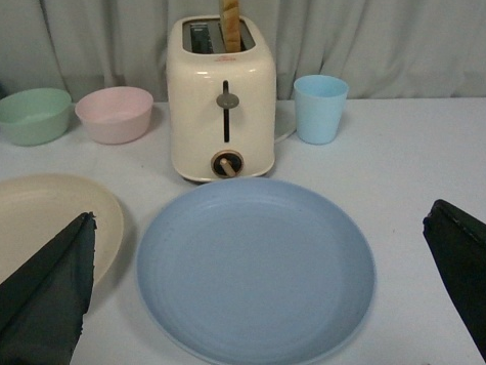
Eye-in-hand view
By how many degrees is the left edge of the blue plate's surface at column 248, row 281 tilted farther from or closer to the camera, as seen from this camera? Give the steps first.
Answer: Normal (right, down, forward): [0.02, -0.78, -0.62]
Result: Closer by 3 degrees.
